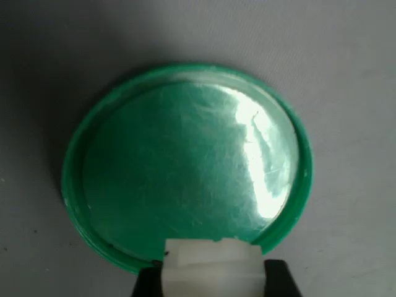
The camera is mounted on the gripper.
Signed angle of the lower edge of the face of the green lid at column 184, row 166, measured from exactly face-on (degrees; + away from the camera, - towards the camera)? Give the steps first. Normal (right, down, forward): (0.11, 0.39, -0.91)
Result: 26
